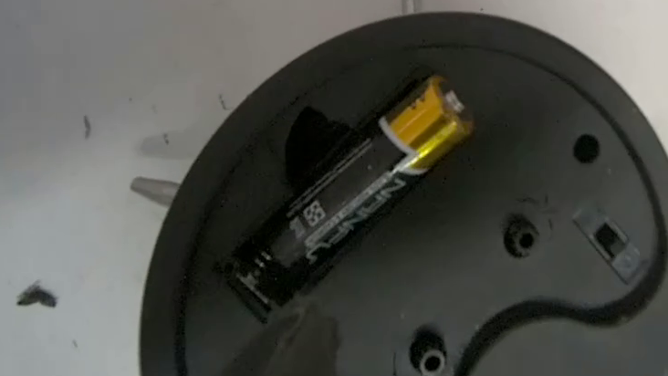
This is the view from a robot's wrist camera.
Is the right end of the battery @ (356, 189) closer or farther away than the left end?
closer
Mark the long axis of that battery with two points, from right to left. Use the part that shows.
(455, 93) and (242, 300)
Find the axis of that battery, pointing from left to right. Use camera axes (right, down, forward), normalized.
[0.72, -0.62, -0.30]
